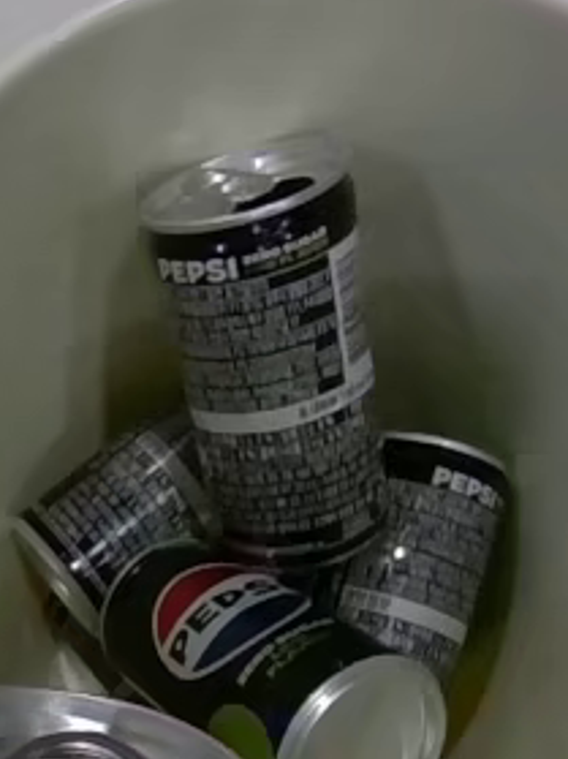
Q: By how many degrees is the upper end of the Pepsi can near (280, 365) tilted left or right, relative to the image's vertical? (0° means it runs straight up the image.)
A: 10 degrees left.
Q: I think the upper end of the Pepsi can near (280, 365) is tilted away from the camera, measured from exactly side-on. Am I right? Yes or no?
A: No.
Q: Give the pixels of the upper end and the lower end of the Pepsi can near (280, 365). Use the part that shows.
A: (240, 150) and (315, 565)
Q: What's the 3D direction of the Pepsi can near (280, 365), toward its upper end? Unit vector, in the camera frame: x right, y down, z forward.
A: x=-0.20, y=-0.93, z=-0.31
